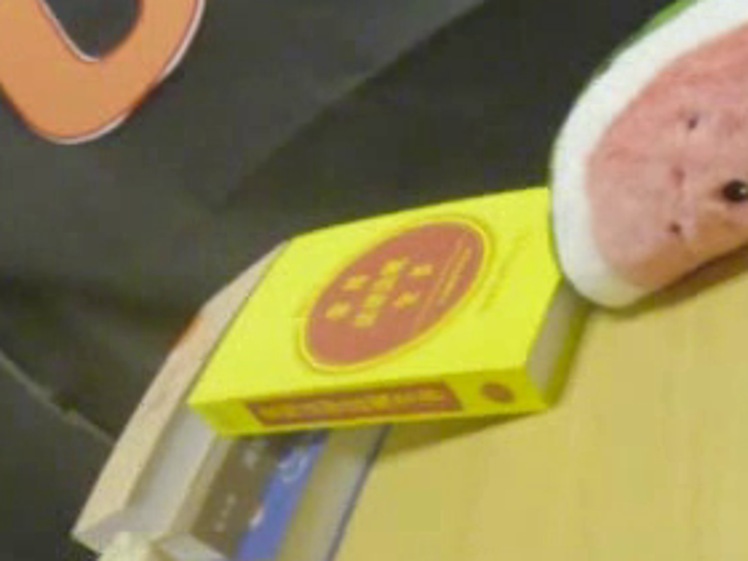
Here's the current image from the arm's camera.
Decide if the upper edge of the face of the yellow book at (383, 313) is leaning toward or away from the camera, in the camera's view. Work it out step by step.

Normal (right, down, forward): x=-0.51, y=-0.66, z=-0.55
Result: Away from the camera.

